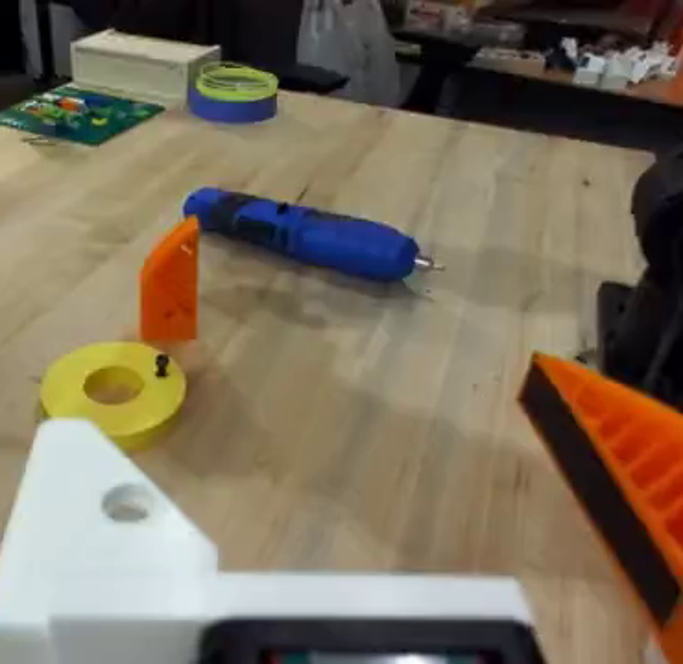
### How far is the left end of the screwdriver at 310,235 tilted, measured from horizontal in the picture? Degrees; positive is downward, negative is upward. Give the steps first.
Ends: left 185,202; right 439,270
Result: -15

